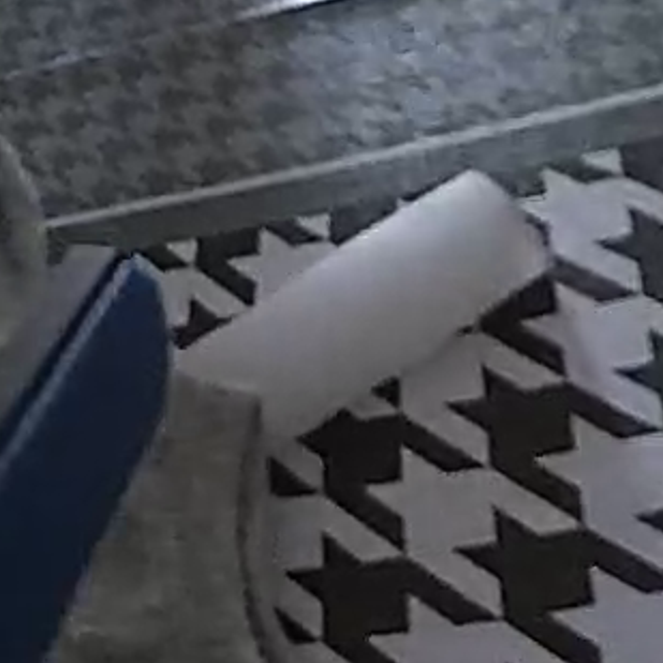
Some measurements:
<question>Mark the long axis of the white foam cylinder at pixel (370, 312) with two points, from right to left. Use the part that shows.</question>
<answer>(525, 210) and (215, 411)</answer>
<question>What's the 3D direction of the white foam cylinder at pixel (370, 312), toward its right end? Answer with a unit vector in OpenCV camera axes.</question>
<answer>[0.83, -0.55, -0.12]</answer>
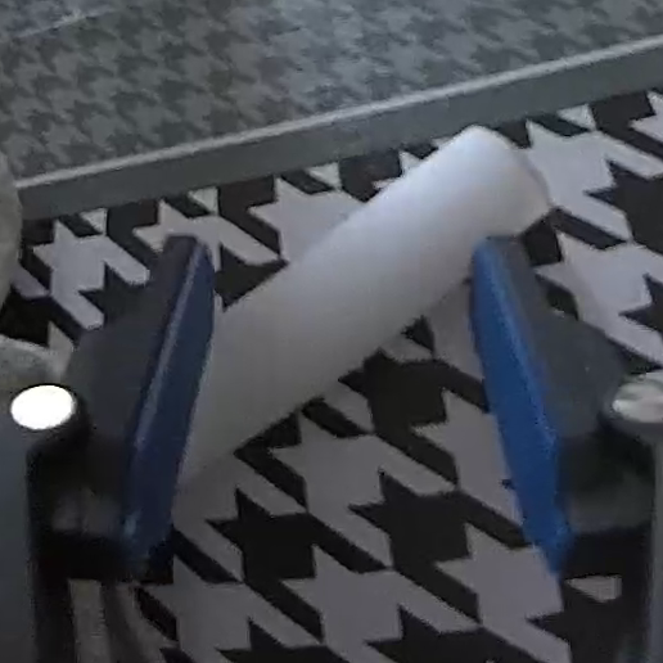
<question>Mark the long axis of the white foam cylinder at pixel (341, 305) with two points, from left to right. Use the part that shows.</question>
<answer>(159, 453) and (517, 146)</answer>
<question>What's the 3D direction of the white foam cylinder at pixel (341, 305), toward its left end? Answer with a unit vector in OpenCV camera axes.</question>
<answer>[-0.75, 0.66, 0.04]</answer>
